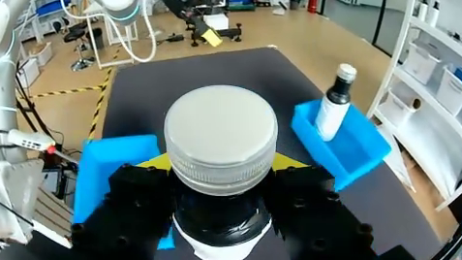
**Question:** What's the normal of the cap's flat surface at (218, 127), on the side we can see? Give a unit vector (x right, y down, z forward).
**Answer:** [0.01, -0.56, -0.83]

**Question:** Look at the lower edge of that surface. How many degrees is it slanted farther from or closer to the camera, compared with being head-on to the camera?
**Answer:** closer by 35 degrees

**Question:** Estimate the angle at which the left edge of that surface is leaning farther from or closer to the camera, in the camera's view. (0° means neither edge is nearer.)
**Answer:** farther by 3 degrees

